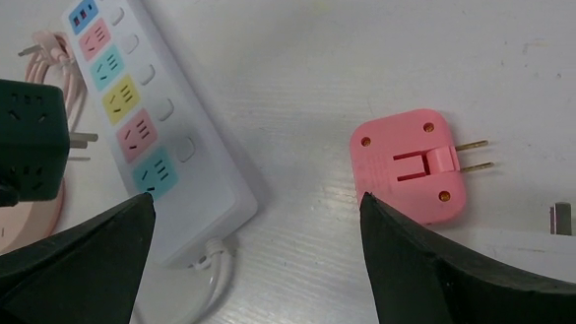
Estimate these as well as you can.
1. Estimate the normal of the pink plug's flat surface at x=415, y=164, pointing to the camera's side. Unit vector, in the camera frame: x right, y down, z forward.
x=-0.39, y=-0.26, z=-0.88
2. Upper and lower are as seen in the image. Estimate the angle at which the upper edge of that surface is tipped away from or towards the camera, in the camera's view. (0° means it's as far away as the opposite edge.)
15 degrees away from the camera
